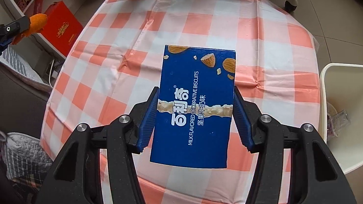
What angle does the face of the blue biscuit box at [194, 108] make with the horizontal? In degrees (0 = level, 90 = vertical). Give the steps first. Normal (right, down, forward): [-0.09, -0.03, -1.00]
Up: [-0.24, -0.24, -0.94]
Result: 15°
